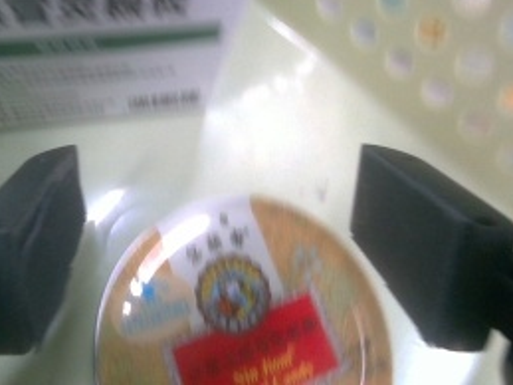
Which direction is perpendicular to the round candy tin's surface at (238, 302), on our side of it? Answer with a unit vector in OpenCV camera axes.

x=0.30, y=-0.19, z=-0.93

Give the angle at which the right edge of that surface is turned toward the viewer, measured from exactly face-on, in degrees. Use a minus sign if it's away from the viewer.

-15

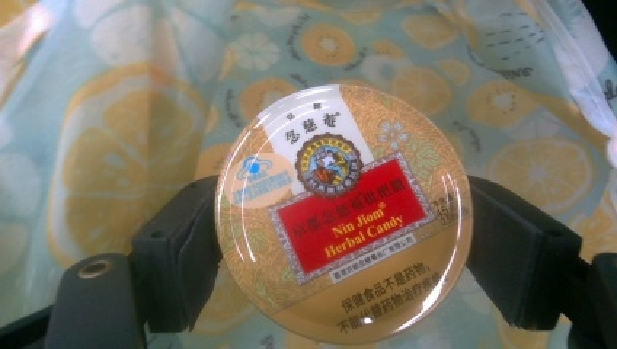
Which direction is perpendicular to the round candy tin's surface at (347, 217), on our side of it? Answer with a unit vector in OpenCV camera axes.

x=0.04, y=-0.20, z=-0.98

